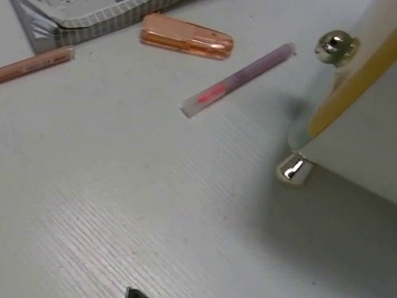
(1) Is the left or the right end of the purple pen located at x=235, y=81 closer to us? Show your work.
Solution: Ends: right x=294, y=46; left x=182, y=111
Axis, left to right (right, down, forward): [0.74, -0.44, 0.51]
Result: left
